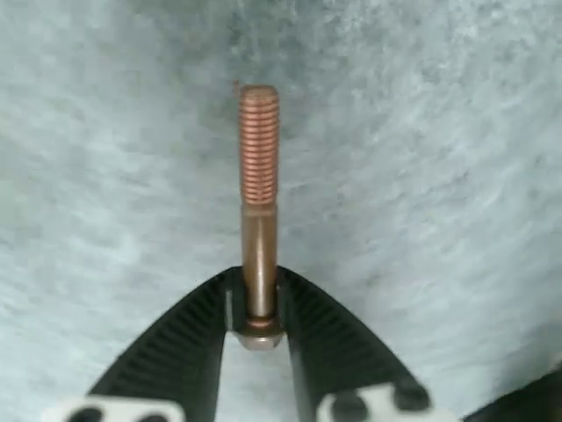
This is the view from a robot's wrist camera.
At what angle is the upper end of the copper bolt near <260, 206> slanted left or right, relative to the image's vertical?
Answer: Right by 1°.
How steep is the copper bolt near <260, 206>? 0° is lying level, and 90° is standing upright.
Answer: 8°.
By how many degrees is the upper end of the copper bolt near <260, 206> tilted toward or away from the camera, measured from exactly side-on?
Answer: Toward by 23°.
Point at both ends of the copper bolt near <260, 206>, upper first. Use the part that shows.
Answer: <262, 85> and <259, 327>
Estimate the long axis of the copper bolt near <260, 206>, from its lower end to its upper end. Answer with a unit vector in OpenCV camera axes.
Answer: (0.03, -0.93, -0.37)
